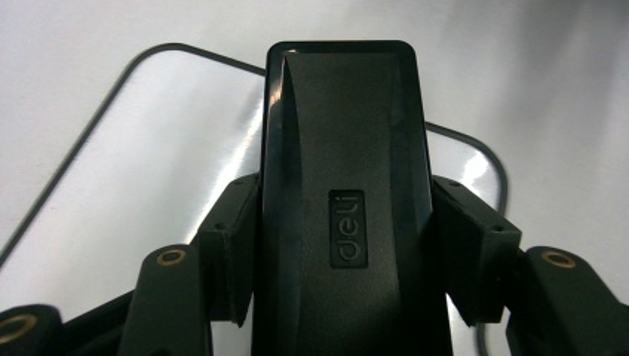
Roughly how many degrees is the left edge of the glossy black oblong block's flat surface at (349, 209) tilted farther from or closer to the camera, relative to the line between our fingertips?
0°
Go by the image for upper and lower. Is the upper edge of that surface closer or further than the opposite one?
further
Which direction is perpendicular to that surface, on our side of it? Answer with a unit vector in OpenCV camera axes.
[0.01, -0.30, -0.95]
